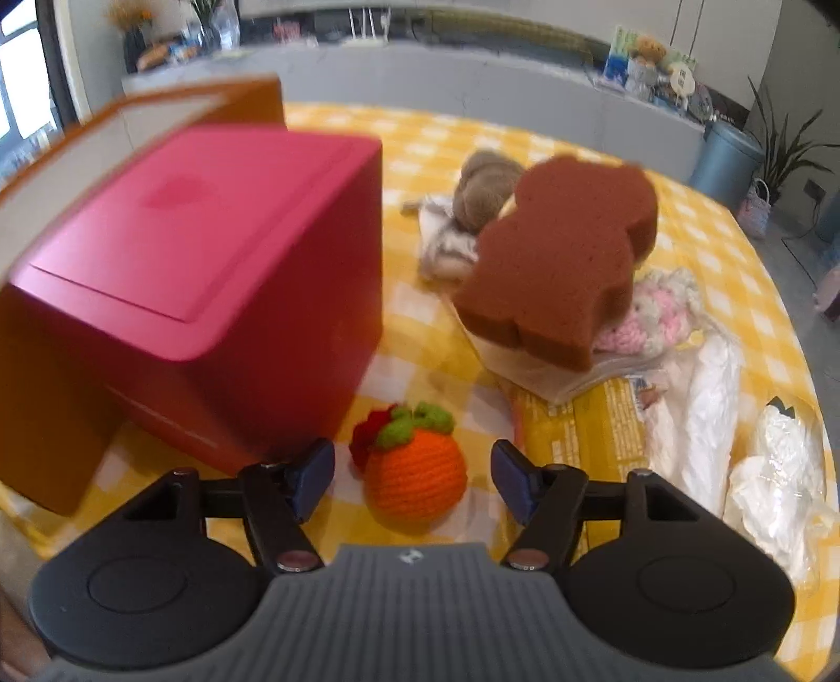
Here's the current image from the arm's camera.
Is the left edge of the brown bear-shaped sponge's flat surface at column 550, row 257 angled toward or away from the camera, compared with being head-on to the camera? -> away
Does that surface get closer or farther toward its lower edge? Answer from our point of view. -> closer
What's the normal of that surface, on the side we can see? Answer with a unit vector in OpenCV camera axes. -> [-0.40, -0.47, -0.78]
